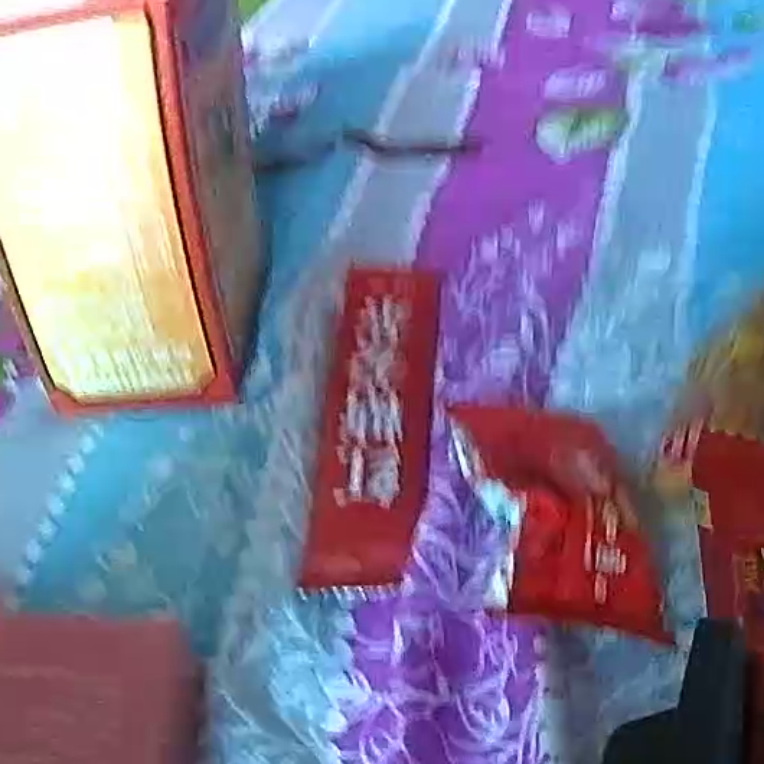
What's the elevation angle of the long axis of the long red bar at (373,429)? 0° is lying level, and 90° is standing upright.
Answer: 2°
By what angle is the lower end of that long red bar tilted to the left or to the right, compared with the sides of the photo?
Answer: 5° left
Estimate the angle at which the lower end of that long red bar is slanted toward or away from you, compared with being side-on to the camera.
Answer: 43° toward
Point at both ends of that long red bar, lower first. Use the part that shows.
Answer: (363,596) and (393,263)
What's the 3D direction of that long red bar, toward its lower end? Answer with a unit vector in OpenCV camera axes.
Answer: x=-0.07, y=0.71, z=-0.70
